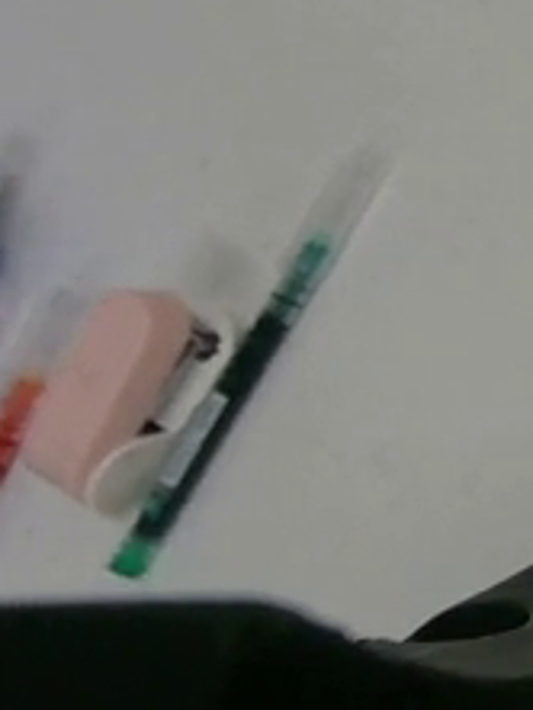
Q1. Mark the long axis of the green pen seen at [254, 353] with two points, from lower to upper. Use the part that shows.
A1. [121, 575] and [372, 155]

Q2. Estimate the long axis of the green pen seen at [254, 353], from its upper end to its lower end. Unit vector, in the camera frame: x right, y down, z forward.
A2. x=-0.46, y=0.89, z=0.05

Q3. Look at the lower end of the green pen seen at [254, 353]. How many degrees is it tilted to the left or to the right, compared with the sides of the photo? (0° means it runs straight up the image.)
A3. 31 deg left.

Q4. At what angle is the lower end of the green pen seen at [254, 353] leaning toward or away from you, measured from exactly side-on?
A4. 3 deg away.

